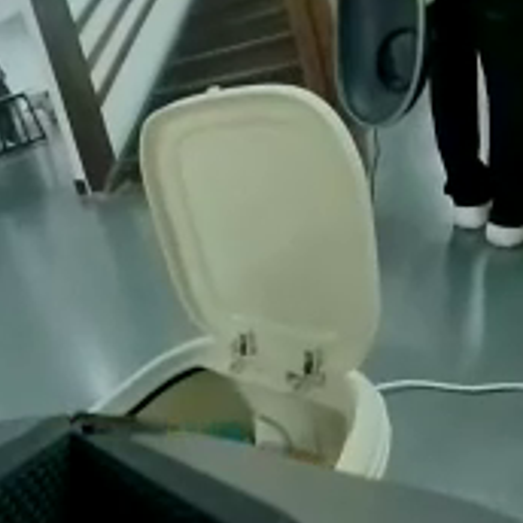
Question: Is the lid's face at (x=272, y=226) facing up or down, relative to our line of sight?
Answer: down

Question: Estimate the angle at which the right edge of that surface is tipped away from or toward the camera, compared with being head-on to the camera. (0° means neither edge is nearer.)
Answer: toward by 33°

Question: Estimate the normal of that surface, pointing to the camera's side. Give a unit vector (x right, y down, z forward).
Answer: x=-0.51, y=0.48, z=-0.71

